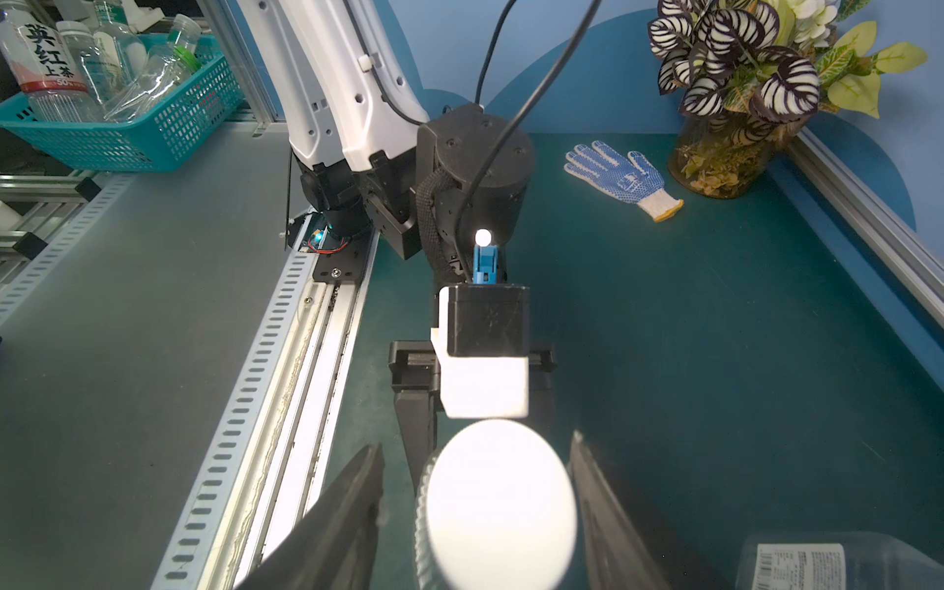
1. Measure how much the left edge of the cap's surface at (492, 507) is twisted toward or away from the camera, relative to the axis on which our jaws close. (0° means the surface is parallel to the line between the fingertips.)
1° away.
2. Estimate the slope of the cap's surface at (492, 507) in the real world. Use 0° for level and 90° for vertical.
3°.
